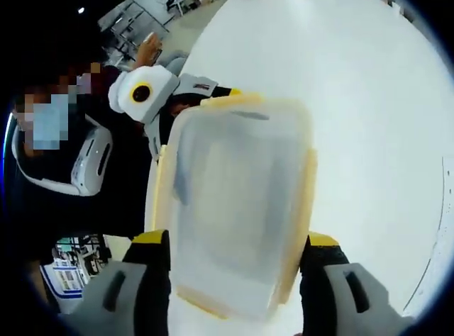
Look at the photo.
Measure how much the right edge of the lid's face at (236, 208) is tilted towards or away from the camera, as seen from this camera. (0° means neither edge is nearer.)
Towards the camera by 22 degrees.
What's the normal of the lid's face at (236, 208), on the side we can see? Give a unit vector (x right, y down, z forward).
x=-0.44, y=-0.19, z=-0.88
